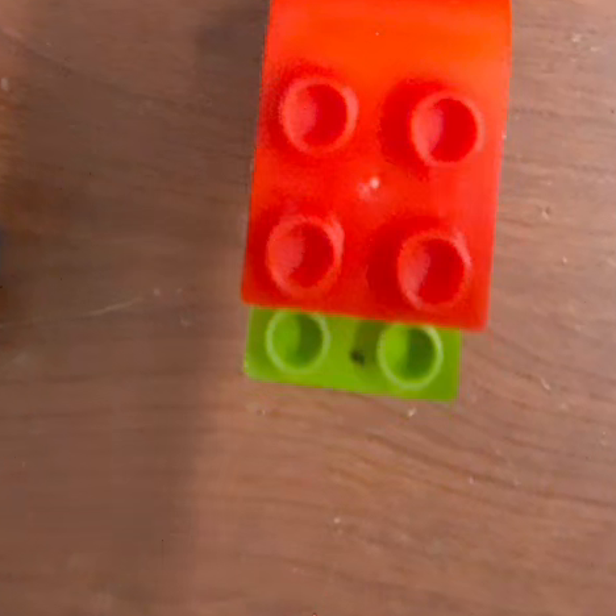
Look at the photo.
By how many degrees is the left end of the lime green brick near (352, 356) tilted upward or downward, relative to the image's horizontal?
Upward by 8°.

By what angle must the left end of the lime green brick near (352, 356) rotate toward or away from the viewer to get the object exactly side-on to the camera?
Turn it away from the viewer by 3°.

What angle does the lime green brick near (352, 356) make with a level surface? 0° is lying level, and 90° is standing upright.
2°.

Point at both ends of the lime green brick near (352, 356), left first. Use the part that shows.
(246, 341) and (460, 371)

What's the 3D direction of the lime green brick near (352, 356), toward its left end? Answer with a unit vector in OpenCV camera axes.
[-0.99, -0.13, -0.01]

